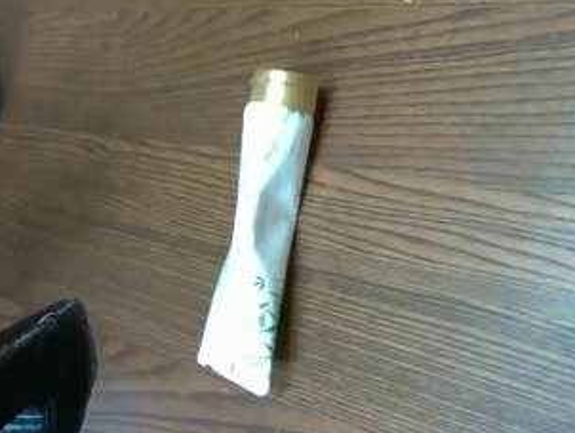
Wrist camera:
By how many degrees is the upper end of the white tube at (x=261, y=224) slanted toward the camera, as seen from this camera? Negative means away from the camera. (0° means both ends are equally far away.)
7

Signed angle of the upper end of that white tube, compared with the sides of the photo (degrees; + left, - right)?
-10

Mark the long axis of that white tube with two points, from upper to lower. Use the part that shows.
(x=288, y=71) and (x=231, y=393)

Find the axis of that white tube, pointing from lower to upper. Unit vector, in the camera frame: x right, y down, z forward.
[0.16, -0.98, -0.09]

